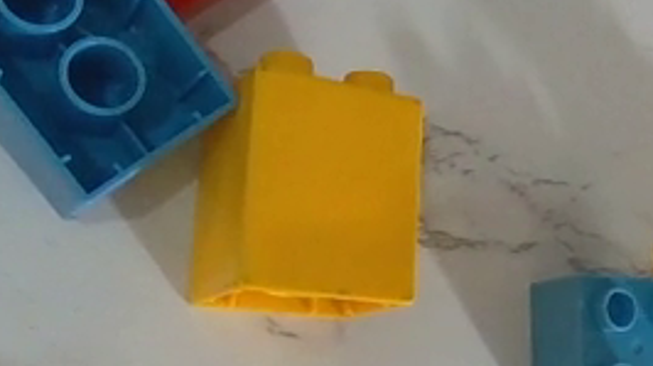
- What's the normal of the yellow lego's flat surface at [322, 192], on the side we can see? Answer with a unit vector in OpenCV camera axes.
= x=0.36, y=-0.19, z=-0.91
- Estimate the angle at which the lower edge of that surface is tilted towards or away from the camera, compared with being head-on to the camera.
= Towards by 11 deg
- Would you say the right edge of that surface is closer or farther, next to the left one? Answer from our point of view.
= Farther
